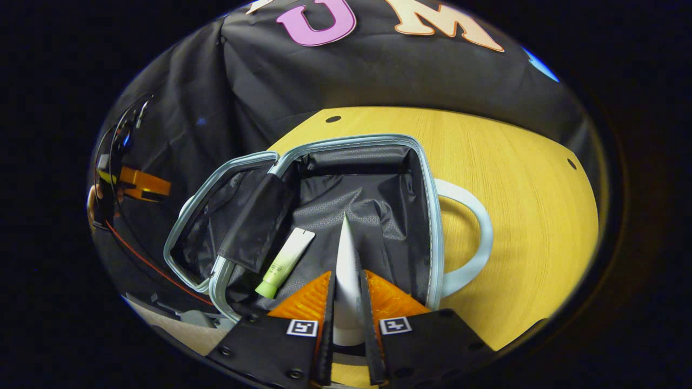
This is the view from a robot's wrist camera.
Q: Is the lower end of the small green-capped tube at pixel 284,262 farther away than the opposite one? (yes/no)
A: No
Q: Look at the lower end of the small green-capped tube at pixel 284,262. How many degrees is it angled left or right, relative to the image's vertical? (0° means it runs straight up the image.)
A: 33° left
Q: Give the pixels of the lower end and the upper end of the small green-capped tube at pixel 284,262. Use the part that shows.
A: 263,296 and 306,228
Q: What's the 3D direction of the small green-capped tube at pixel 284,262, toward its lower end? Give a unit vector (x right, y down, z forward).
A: (-0.35, 0.67, -0.66)
